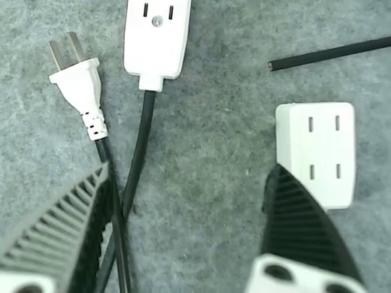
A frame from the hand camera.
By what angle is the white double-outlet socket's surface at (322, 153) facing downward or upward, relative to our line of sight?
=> 9 deg downward
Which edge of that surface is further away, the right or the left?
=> The right edge
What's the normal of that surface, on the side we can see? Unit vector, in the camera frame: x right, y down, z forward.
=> x=0.13, y=0.13, z=-0.98
